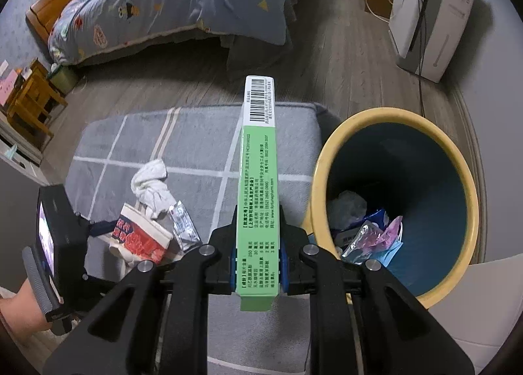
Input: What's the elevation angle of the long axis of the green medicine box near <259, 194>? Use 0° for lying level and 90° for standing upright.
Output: 9°
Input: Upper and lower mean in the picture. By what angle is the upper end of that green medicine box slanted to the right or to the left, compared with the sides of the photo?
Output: 0°
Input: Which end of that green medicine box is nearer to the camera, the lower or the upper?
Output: lower
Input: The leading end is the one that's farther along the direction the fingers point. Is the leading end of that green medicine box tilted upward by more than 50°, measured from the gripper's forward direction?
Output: no
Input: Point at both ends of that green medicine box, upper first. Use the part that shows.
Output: <259, 75> and <258, 311>
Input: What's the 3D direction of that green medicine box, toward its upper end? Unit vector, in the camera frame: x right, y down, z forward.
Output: [0.00, -0.88, 0.47]
